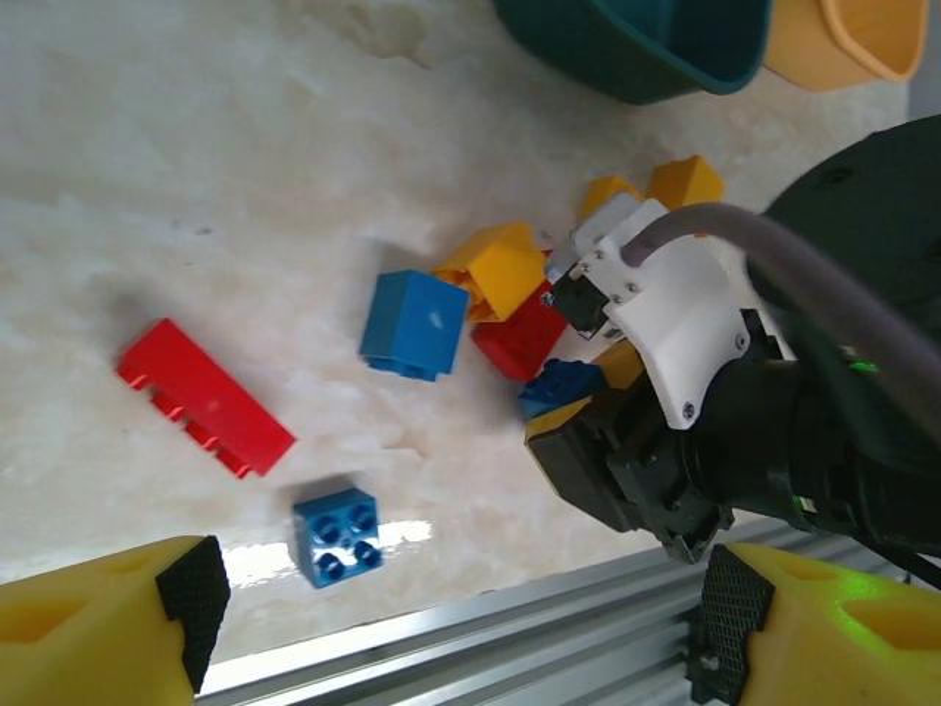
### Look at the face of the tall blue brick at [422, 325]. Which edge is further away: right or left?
Right.

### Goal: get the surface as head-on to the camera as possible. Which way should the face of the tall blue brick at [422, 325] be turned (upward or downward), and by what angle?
0°.

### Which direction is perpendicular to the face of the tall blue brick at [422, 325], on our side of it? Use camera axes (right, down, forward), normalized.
[0.56, 0.05, -0.82]

